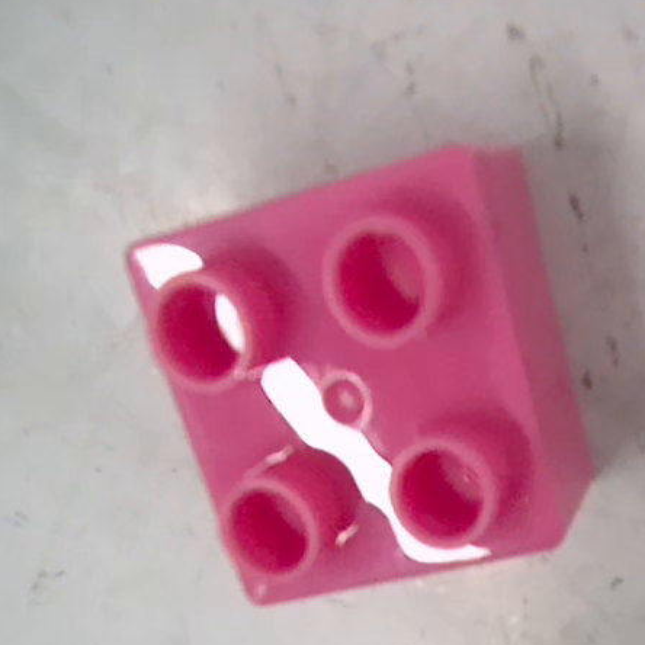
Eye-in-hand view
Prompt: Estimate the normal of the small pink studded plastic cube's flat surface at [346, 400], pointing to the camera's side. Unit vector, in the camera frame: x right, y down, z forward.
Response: x=-0.41, y=0.16, z=-0.90

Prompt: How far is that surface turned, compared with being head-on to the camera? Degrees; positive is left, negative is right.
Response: 23

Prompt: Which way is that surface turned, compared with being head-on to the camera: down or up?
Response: Down.

